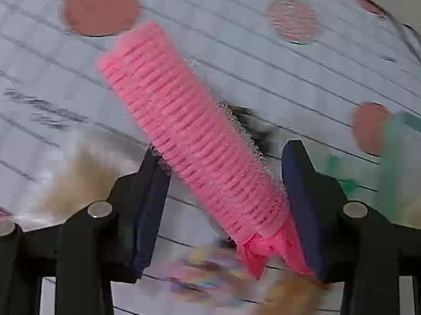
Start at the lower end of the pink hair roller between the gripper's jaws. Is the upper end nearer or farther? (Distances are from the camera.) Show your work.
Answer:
Ends: upper [127, 32]; lower [302, 277]
Axis, lower to upper (right, down, forward): (-0.55, -0.78, -0.28)
Result: Nearer.
